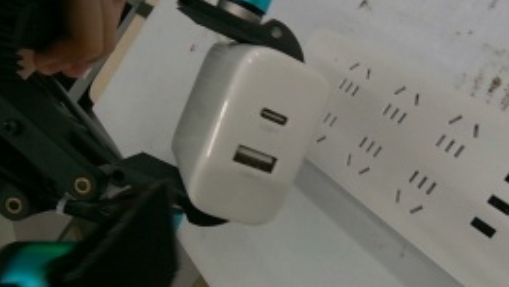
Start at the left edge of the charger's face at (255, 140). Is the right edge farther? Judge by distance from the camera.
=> yes
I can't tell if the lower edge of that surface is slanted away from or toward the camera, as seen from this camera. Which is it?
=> away
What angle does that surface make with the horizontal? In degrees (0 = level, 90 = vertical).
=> 60 degrees
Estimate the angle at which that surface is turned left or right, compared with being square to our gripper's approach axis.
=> right by 14 degrees
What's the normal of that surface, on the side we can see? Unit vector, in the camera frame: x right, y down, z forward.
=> [0.14, 0.21, -0.97]
